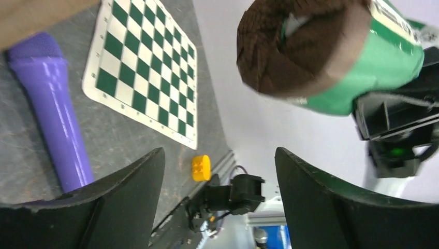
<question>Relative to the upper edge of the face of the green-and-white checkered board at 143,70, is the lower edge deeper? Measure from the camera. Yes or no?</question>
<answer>No.</answer>
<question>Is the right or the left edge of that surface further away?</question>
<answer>Right.</answer>
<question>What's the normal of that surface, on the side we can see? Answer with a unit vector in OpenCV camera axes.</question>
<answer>(0.92, -0.18, -0.35)</answer>
